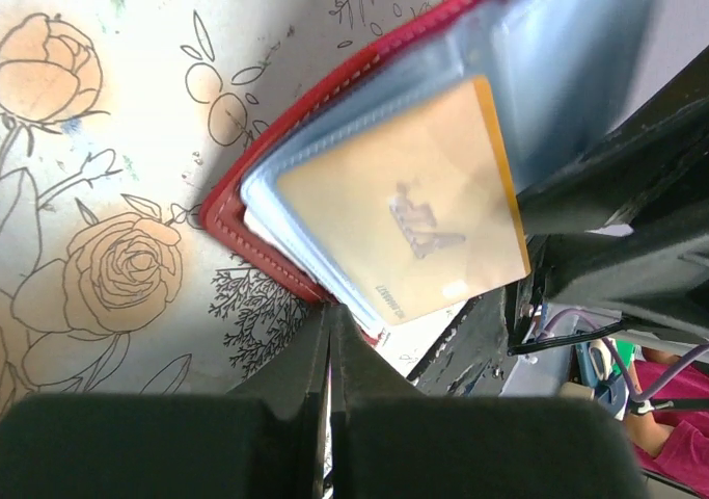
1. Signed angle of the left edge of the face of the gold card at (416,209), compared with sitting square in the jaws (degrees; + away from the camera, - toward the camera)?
-6
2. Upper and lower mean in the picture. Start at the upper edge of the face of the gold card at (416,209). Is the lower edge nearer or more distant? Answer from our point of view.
more distant
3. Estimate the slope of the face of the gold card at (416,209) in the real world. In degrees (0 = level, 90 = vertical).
54°
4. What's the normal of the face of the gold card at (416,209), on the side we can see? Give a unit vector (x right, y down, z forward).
x=0.12, y=0.74, z=-0.66
